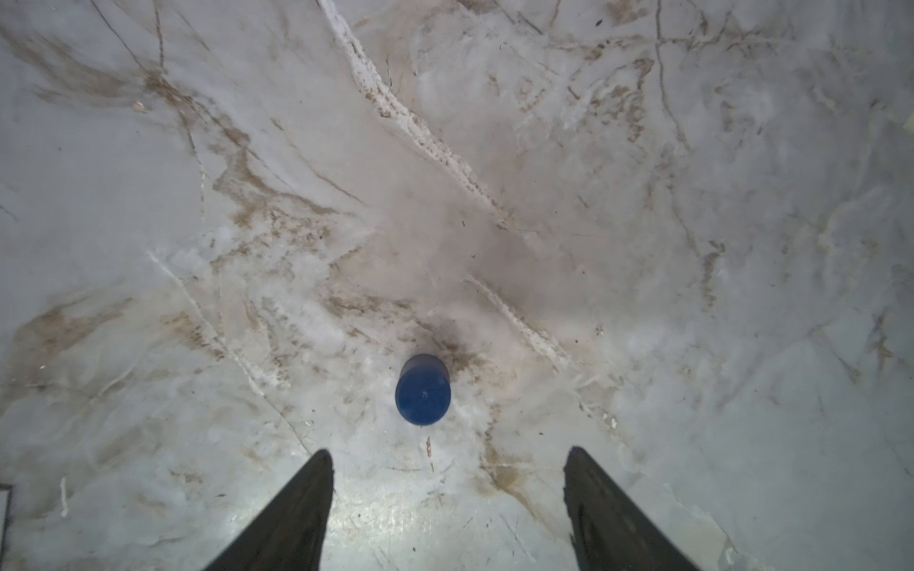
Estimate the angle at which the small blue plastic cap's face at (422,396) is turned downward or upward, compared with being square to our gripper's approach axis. up by 31 deg
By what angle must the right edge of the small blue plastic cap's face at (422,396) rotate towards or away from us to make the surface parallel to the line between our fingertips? turn it towards us by 2 deg
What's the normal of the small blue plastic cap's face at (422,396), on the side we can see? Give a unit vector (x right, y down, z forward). [0.06, -0.07, -1.00]
